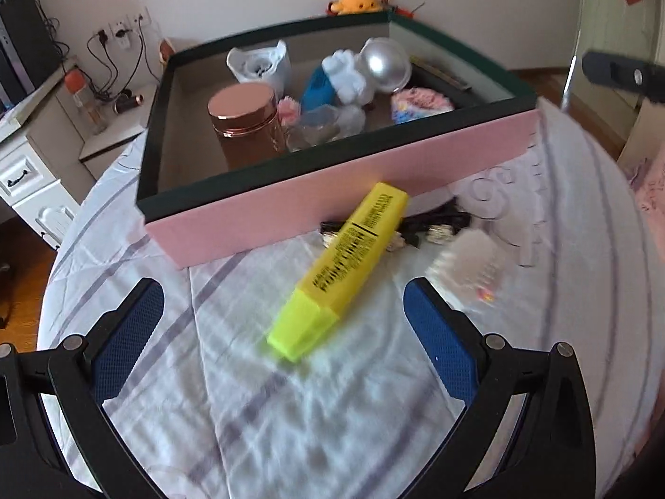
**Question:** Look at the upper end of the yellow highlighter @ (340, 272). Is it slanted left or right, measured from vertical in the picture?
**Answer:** Right

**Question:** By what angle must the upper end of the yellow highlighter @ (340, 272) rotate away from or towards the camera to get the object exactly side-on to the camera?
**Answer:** Turn it towards the camera by 16°

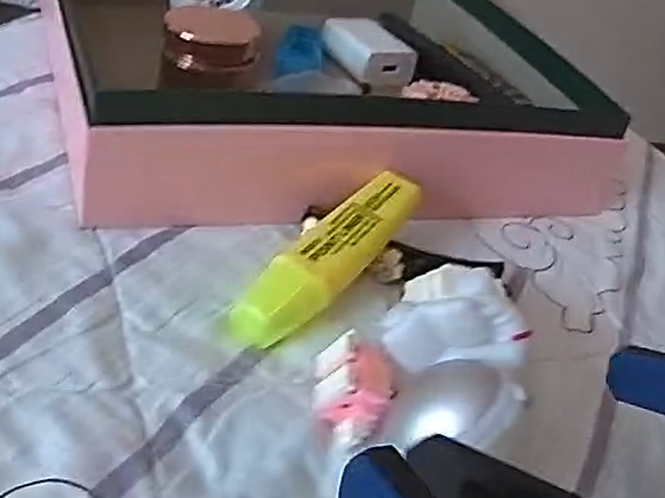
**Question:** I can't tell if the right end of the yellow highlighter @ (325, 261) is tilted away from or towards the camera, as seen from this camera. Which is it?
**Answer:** Away from the camera

